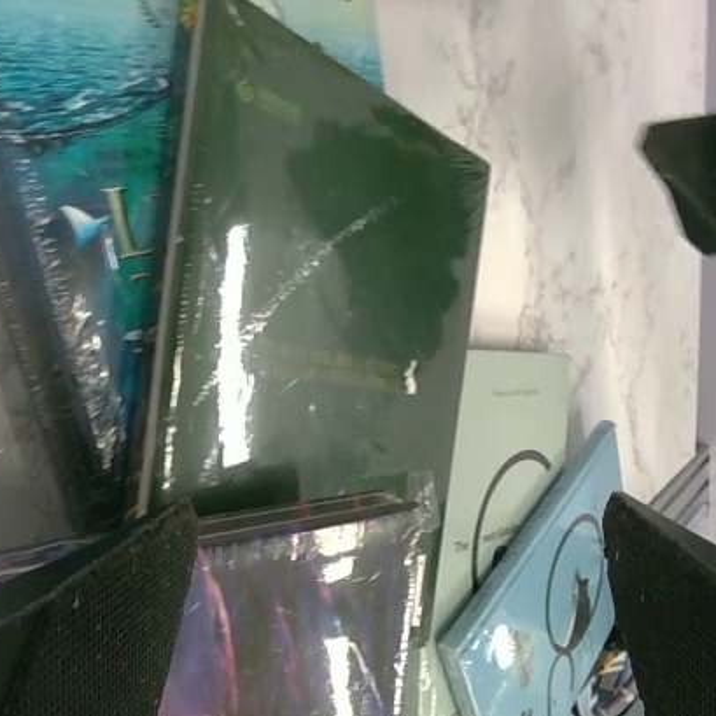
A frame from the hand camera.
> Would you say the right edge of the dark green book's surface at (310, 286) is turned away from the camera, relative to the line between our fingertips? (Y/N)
Y
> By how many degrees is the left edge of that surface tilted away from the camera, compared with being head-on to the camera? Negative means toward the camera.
-44
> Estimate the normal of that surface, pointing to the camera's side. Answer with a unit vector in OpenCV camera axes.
[0.74, 0.05, -0.67]
